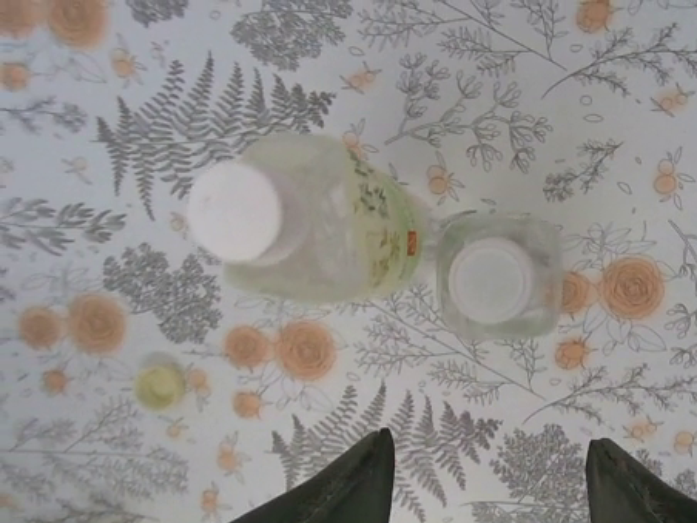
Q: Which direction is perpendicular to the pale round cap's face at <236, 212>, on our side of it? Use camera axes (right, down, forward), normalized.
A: [-0.28, -0.01, -0.96]
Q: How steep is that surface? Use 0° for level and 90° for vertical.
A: 2°
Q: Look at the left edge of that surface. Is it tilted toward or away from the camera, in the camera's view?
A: away from the camera
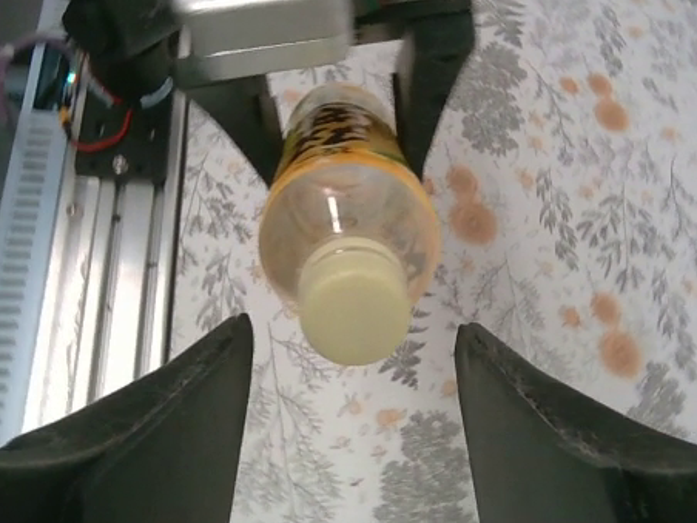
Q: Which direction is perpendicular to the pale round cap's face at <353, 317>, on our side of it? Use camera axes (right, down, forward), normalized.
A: [0.03, 0.36, -0.93]
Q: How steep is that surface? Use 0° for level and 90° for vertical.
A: 45°
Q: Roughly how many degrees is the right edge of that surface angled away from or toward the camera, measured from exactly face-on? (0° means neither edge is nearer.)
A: away from the camera by 2°
